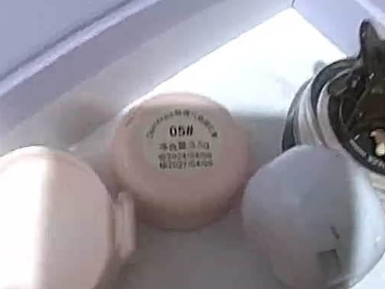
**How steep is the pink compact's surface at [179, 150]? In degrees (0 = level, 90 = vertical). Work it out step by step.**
Normal (right, down, forward): [0.10, -0.46, -0.88]
Up: [0.11, -0.49, -0.86]
Result: 2°

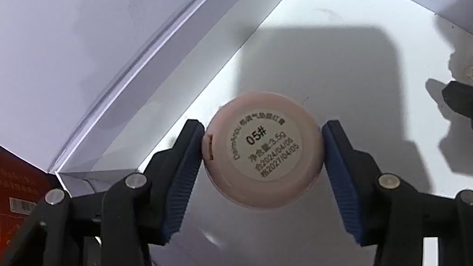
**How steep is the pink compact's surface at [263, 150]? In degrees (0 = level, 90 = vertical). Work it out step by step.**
Normal (right, down, forward): [-0.01, -0.20, -0.98]
Up: [-0.23, -0.22, -0.95]
Result: 13°

